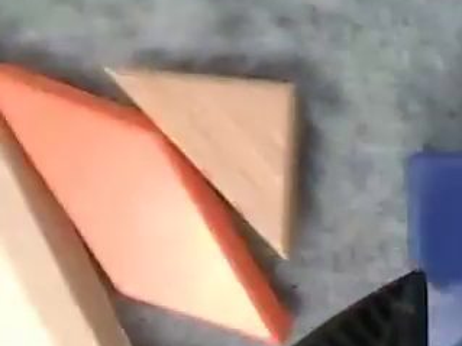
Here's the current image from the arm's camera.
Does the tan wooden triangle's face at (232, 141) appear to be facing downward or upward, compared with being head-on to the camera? down
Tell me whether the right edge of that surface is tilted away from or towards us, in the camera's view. towards
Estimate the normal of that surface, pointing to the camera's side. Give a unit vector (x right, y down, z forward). (-0.38, 0.23, -0.90)
